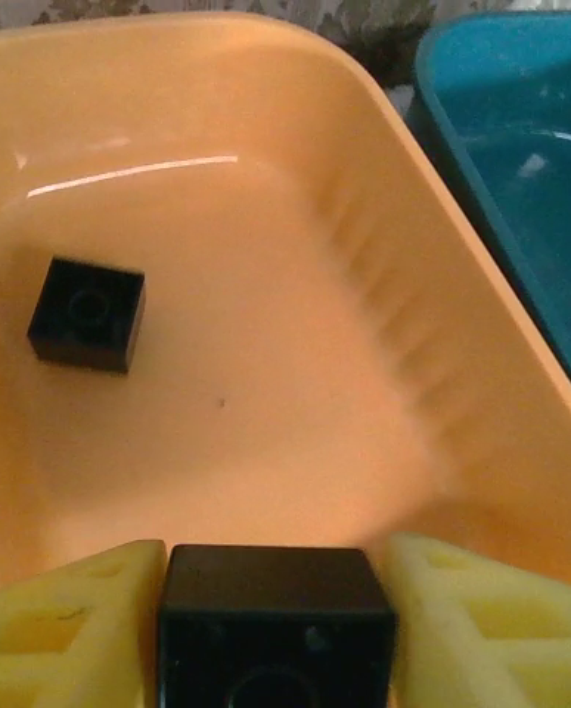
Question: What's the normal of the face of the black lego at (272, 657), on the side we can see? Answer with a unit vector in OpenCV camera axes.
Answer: (0.07, 0.18, -0.98)

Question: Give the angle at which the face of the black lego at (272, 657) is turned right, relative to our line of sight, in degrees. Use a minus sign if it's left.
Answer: 3

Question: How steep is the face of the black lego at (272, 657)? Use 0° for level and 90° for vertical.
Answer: 36 deg

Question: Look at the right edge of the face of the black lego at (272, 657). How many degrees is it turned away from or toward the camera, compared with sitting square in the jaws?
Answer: 2 deg away

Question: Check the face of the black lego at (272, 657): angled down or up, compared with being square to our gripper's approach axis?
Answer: up

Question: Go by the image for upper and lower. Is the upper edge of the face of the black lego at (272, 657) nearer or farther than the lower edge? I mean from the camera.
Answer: nearer

